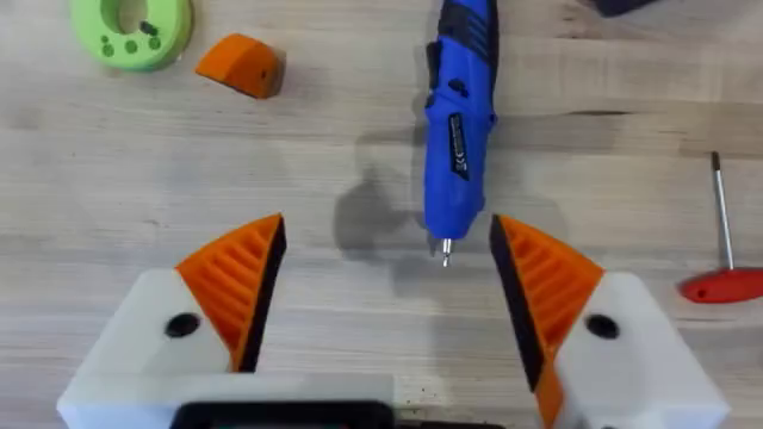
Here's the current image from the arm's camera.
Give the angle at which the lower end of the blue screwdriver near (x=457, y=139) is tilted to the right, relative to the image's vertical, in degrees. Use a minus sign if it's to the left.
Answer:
-5
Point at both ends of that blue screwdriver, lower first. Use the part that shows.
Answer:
(x=447, y=266) and (x=468, y=0)
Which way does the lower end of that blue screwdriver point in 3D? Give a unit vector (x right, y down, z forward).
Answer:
(-0.07, 0.99, 0.10)
